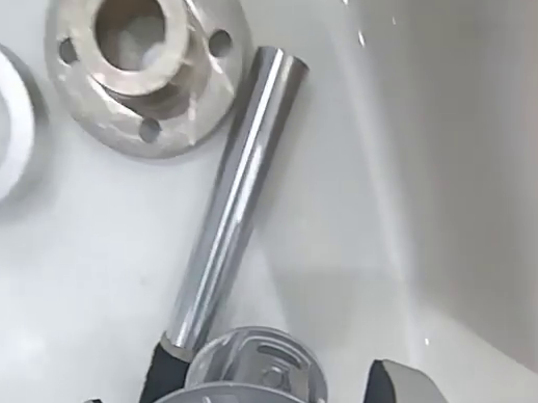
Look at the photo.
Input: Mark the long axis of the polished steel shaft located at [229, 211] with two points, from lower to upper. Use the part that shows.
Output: [183, 354] and [281, 49]
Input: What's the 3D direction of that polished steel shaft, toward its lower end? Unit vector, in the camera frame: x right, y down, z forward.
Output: x=-0.33, y=0.94, z=0.04
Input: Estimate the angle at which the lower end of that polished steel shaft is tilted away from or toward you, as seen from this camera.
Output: 5 degrees away from me
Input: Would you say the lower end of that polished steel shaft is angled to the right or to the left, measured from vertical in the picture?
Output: to the left
